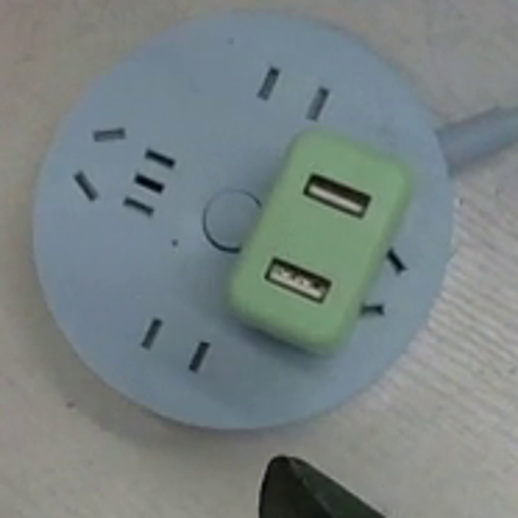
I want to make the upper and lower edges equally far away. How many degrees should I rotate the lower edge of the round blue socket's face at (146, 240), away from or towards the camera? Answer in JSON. {"turn": "away", "degrees": 7}
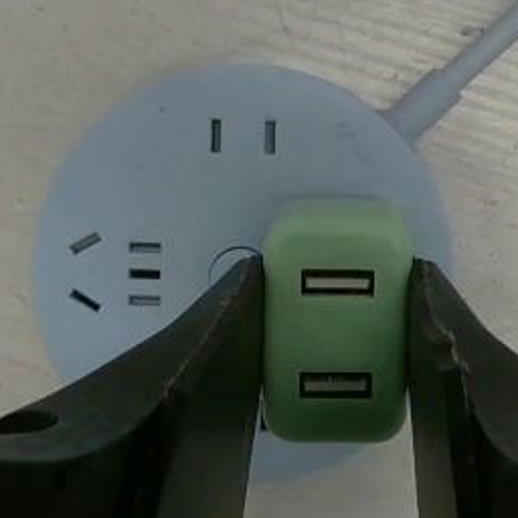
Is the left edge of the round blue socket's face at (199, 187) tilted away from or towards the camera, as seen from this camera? away
